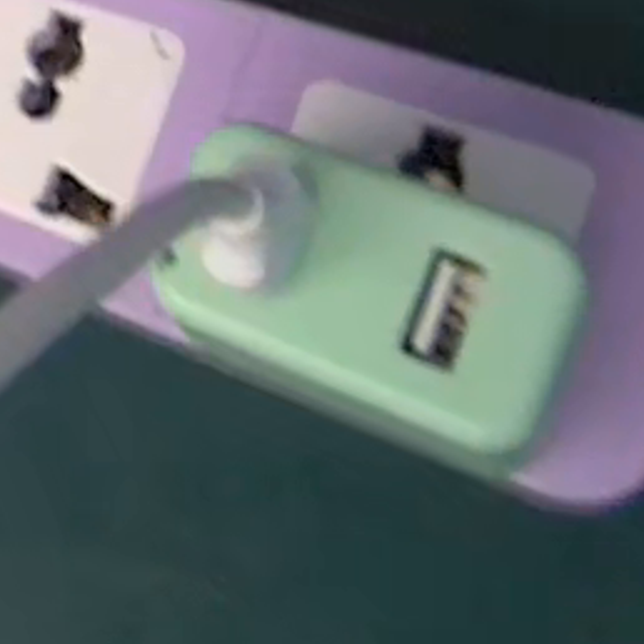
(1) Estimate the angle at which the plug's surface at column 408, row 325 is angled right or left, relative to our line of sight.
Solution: left by 7°
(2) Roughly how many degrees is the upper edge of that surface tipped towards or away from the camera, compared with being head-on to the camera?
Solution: towards the camera by 1°
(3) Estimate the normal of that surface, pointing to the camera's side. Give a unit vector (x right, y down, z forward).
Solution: (-0.15, 0.01, -0.99)
